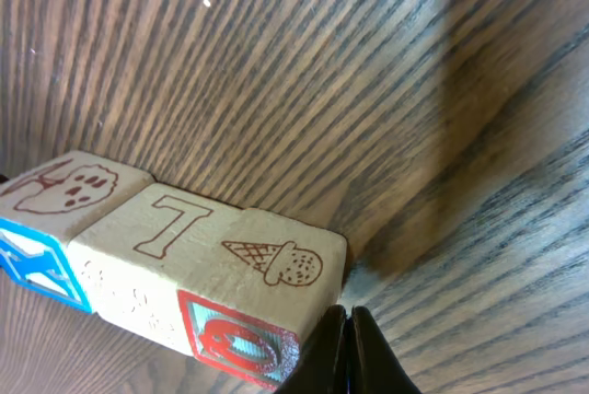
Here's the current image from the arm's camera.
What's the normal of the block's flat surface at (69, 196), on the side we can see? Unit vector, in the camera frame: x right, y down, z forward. [0.01, -0.77, -0.63]
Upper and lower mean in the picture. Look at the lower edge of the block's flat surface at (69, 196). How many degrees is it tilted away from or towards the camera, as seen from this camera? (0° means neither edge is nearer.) towards by 54 degrees
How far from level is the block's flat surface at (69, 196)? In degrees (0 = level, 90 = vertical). 87 degrees
